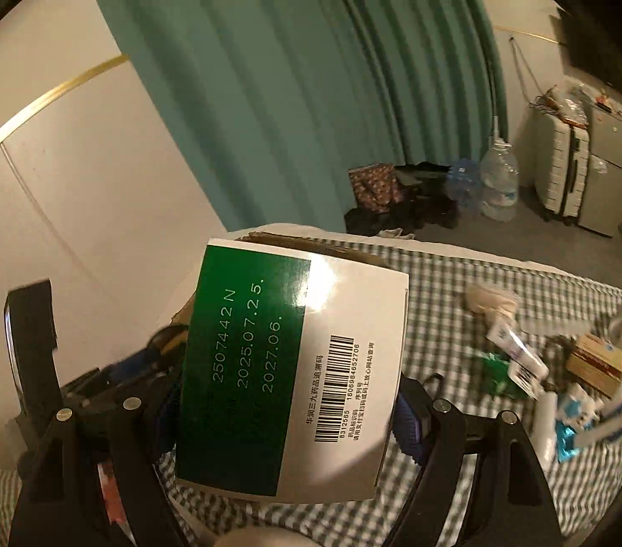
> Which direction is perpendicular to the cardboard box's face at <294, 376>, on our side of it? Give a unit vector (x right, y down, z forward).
[0.21, -0.25, -0.95]
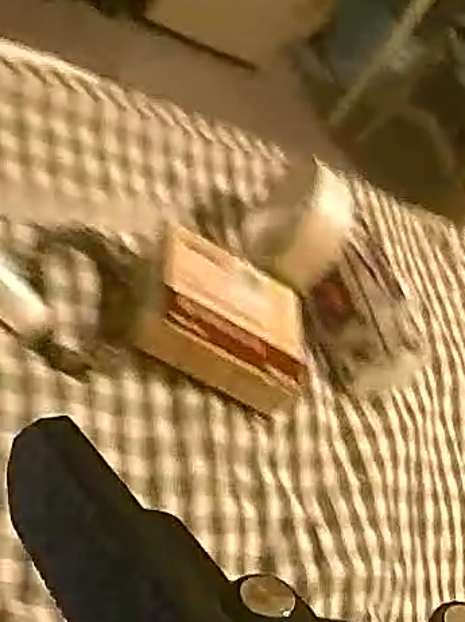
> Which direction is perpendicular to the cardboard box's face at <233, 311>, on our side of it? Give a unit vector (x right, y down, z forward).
[0.67, -0.46, -0.58]
